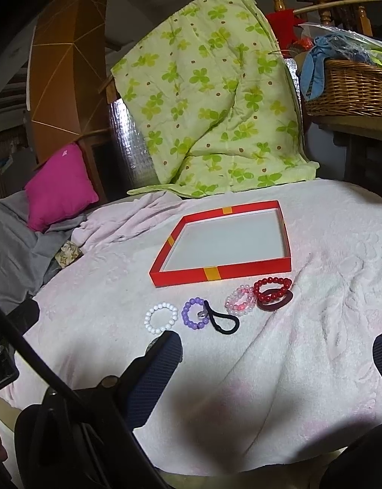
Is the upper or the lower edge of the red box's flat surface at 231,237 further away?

The upper edge

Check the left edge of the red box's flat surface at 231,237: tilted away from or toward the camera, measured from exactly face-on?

Away from the camera

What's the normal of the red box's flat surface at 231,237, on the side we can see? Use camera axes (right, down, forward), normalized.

[-0.30, -0.84, -0.45]

